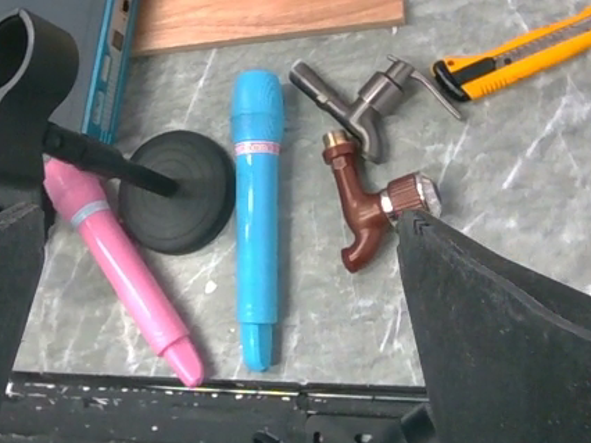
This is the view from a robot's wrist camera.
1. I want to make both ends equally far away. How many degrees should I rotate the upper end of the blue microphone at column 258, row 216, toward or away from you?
turn it 4° toward me
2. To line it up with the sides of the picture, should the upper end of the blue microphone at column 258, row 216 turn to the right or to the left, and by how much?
0°
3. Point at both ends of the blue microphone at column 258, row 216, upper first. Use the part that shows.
column 258, row 70 and column 257, row 370
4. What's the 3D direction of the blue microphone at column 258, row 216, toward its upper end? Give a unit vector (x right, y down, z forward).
x=-0.01, y=-1.00, z=0.06
